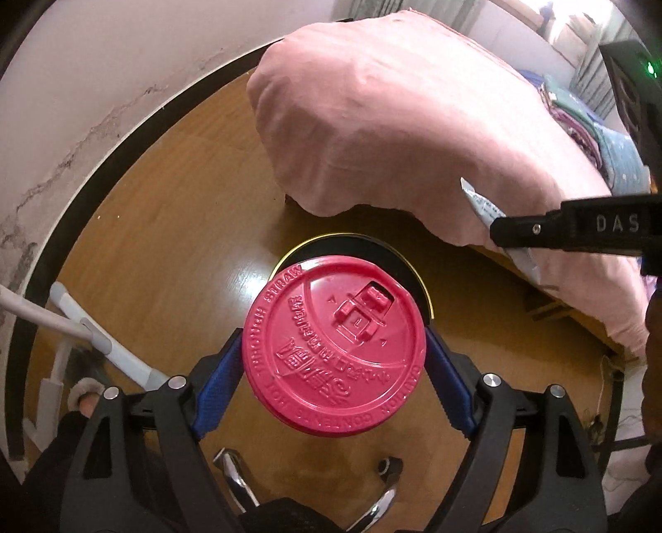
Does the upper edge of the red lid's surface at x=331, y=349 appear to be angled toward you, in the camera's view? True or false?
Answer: false
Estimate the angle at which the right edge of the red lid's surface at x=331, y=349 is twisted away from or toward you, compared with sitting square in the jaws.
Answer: away by 8°
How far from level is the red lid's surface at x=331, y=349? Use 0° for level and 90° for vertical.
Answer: 9°
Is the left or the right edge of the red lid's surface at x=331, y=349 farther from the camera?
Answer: right
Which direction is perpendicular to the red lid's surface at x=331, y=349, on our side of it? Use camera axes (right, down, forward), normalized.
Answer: [0.15, -0.52, -0.84]
